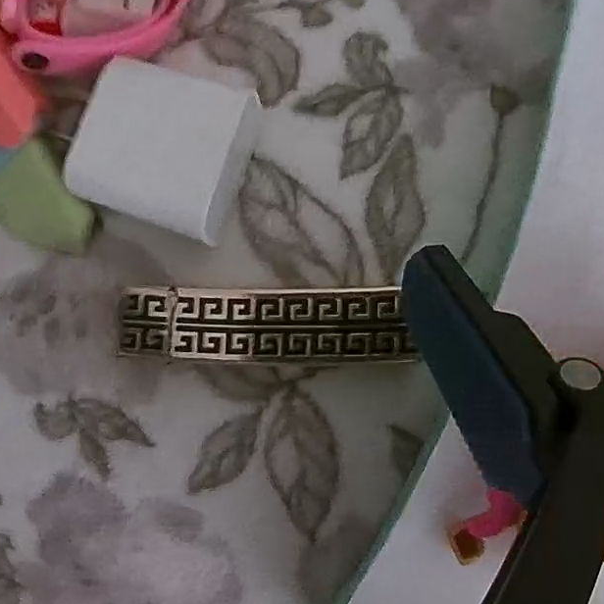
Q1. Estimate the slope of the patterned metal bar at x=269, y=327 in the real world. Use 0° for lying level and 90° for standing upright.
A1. 1°.

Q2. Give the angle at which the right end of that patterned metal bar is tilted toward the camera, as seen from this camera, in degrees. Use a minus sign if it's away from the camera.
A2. 7

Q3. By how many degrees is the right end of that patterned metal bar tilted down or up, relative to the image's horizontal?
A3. 0°.

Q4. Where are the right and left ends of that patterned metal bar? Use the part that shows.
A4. x=419, y=323 and x=118, y=321

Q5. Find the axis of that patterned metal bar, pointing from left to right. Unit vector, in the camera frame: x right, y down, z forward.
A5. x=1.00, y=0.00, z=-0.06

